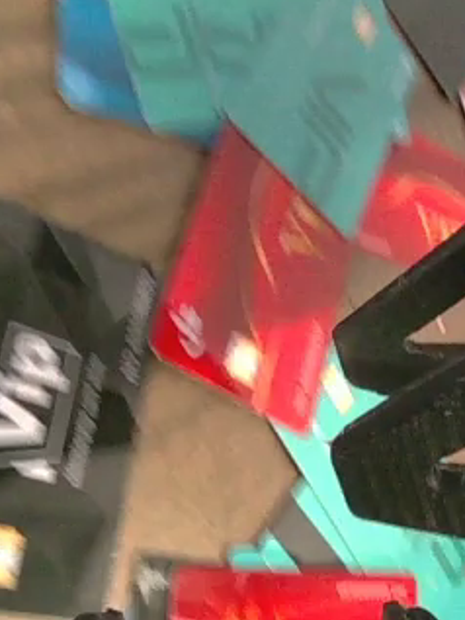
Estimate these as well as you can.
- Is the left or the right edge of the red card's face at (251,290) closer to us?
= left
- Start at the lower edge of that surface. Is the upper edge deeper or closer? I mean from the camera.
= deeper
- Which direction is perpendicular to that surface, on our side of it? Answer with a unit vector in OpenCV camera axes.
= [0.61, -0.24, -0.76]
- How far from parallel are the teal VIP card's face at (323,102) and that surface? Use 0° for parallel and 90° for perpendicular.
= 1 deg
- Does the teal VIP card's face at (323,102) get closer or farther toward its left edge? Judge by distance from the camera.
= closer
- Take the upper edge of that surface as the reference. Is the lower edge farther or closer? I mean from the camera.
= closer
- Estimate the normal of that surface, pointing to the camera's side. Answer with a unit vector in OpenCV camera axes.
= [0.61, -0.23, -0.76]
